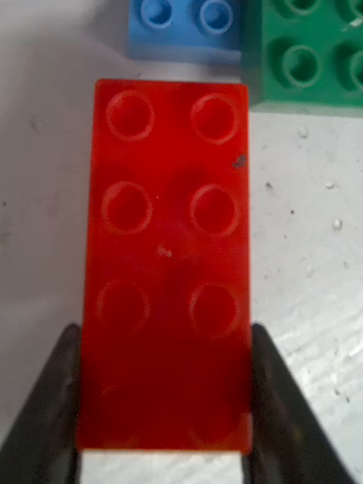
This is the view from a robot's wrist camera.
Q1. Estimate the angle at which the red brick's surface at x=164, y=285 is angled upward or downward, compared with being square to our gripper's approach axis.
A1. 38 deg up.

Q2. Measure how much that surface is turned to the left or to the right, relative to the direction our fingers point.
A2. 3 deg right.

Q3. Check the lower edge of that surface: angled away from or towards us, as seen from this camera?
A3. Away.

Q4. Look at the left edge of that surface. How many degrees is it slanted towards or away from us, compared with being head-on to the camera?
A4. 3 deg towards.

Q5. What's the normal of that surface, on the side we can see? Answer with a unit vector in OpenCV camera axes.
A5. [0.08, 0.11, -0.99]

